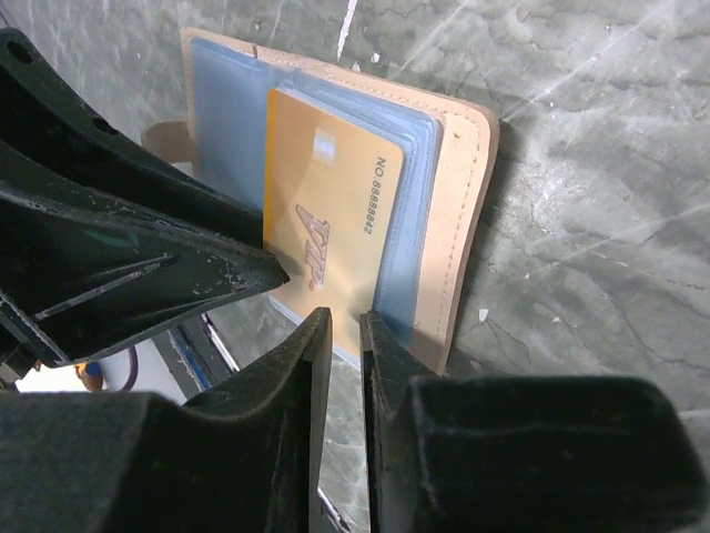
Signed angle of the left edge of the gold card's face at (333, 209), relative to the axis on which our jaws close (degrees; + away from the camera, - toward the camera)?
39

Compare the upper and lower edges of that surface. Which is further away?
lower

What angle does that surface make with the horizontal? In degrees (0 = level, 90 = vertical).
7 degrees

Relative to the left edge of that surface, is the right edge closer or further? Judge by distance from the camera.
closer

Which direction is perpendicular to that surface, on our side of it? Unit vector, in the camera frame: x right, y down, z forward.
x=-0.65, y=0.37, z=-0.66

